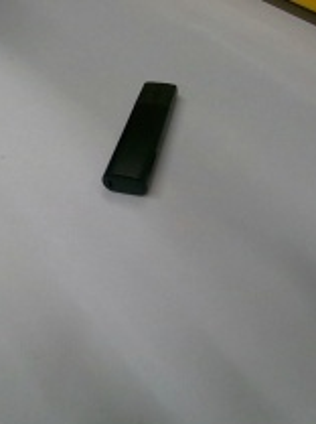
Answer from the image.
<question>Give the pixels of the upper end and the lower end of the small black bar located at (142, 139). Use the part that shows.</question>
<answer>(164, 81) and (121, 193)</answer>
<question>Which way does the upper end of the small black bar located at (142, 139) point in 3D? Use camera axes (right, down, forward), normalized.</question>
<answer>[0.25, -0.78, 0.58]</answer>
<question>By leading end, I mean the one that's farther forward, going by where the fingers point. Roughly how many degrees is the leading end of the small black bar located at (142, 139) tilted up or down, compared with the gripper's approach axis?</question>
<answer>up by 41 degrees</answer>
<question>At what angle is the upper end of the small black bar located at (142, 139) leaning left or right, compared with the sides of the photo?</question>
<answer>right by 21 degrees</answer>
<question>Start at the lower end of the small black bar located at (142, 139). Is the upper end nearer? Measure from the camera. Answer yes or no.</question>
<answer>no</answer>
